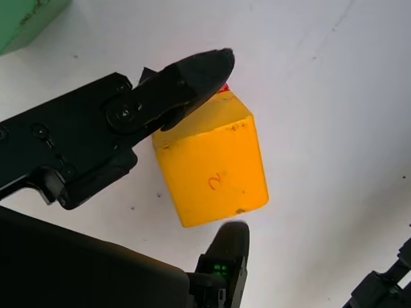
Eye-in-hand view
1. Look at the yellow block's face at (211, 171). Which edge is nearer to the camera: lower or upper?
the upper edge
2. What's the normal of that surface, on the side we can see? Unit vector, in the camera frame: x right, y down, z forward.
x=0.16, y=0.40, z=-0.90
